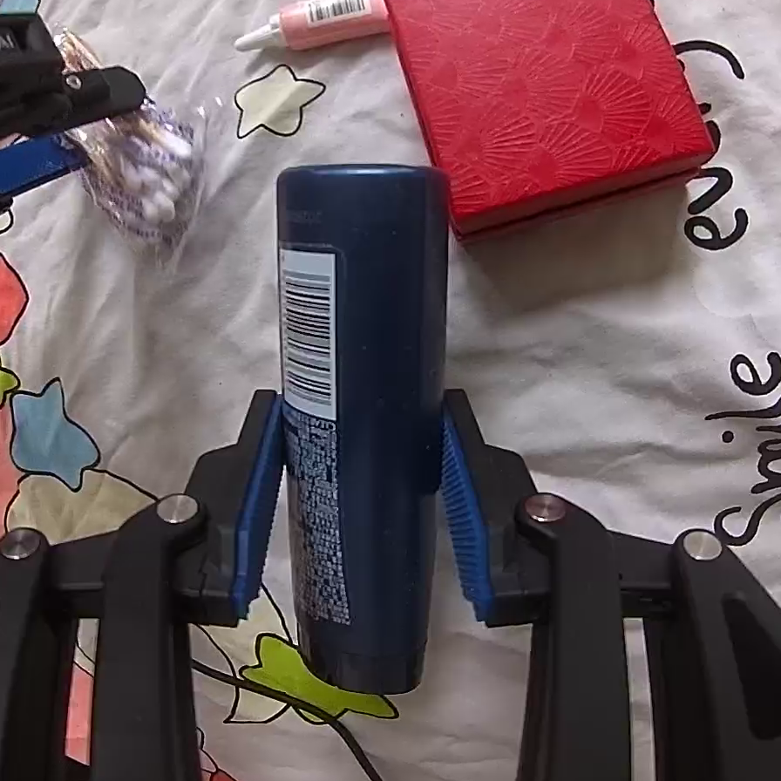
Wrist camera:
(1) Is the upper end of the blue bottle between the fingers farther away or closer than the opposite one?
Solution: Closer.
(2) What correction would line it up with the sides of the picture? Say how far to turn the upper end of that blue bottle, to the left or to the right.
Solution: 0 deg.
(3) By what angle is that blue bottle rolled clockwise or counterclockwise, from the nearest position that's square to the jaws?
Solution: 0 deg.
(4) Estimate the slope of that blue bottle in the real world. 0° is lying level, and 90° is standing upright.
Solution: 6 deg.
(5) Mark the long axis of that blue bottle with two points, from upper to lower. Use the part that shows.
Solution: (359, 164) and (357, 695)
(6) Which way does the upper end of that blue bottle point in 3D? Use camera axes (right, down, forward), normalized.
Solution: [0.01, -0.96, -0.29]
